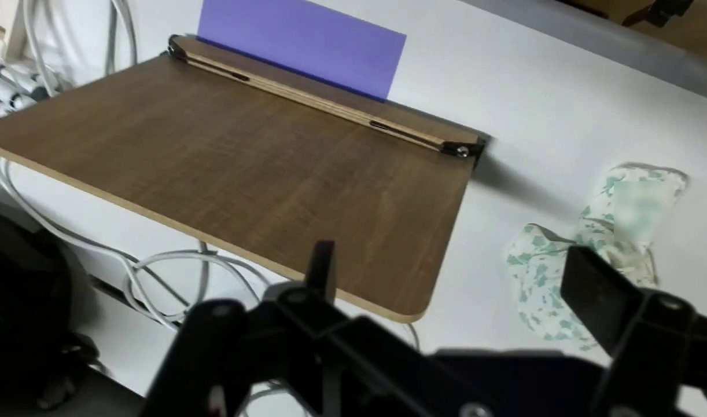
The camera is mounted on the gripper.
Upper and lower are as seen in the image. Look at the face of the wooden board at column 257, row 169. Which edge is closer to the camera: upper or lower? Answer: The lower edge
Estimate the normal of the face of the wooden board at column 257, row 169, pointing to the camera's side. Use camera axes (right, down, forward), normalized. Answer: [0.16, -0.76, -0.63]
